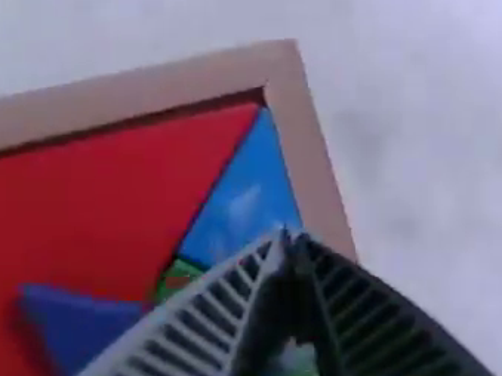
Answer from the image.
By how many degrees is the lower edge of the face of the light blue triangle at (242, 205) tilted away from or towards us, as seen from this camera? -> Towards us by 5°
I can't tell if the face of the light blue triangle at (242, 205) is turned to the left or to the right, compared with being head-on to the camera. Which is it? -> To the right
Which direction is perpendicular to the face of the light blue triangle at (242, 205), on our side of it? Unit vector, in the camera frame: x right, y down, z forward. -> (0.17, -0.12, -0.98)
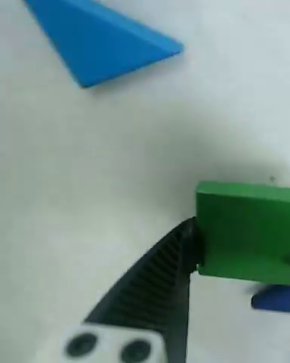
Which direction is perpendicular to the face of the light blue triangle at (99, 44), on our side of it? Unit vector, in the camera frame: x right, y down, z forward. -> (-0.28, 0.52, -0.81)
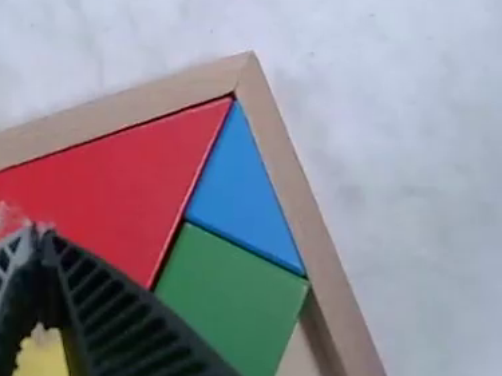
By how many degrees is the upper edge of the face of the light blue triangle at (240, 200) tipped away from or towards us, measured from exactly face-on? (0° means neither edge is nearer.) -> Away from us by 8°
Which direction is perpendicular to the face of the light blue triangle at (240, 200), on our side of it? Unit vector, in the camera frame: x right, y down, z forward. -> (0.38, -0.15, -0.92)
